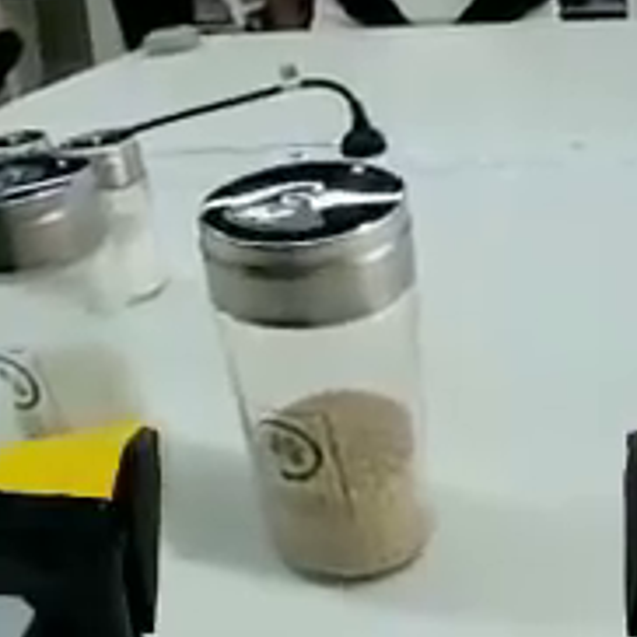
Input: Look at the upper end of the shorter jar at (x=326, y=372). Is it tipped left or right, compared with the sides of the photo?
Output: Left.
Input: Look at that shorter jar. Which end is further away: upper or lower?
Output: The lower end.
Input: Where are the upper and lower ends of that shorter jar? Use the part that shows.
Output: (x=293, y=164) and (x=364, y=577)
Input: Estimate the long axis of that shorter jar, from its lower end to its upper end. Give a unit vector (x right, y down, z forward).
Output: [-0.13, -0.87, -0.48]
